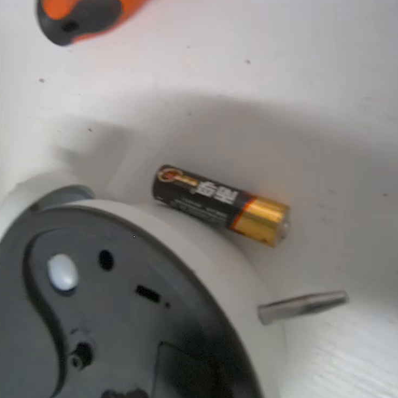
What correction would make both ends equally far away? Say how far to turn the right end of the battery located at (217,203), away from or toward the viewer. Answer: Turn it 20 deg away from the viewer.
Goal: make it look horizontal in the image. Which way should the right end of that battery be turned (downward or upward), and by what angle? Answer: Turn it 21 deg upward.
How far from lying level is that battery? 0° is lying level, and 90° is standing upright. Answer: 3 deg.
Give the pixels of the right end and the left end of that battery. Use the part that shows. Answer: (286,230) and (154,179)
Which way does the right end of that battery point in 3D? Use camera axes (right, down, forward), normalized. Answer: [0.87, 0.32, -0.37]
